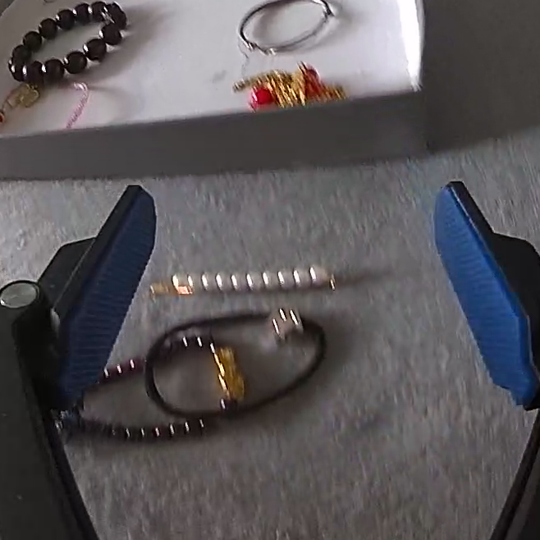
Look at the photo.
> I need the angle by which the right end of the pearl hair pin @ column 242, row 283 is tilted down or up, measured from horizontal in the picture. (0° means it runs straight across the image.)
3 degrees up
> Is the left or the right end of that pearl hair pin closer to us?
the right end
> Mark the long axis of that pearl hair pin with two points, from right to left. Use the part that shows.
column 334, row 276 and column 149, row 285
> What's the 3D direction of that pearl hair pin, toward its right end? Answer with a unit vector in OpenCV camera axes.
x=0.96, y=-0.07, z=-0.28
